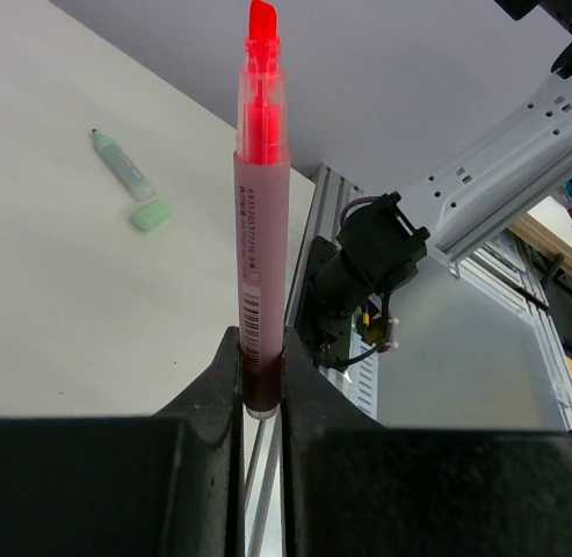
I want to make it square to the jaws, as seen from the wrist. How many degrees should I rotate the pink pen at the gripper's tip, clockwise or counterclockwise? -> turn it counterclockwise by 1 degree
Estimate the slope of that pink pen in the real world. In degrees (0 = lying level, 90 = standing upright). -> 58 degrees
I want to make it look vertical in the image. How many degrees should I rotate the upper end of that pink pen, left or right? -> 0 degrees
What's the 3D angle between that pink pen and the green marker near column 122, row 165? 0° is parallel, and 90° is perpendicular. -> 61 degrees
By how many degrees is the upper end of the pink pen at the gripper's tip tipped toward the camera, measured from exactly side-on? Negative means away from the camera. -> 39
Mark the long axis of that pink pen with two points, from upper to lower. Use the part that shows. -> column 264, row 0 and column 262, row 418
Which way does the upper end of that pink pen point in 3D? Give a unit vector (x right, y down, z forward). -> (0.04, -0.78, -0.63)
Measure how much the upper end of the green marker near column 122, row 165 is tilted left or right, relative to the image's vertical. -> left by 40 degrees
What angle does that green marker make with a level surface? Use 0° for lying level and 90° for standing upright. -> 0 degrees
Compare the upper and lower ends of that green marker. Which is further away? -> upper
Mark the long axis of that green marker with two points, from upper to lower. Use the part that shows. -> column 92, row 130 and column 150, row 199
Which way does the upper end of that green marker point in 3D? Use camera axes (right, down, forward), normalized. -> (-0.65, -0.75, 0.11)
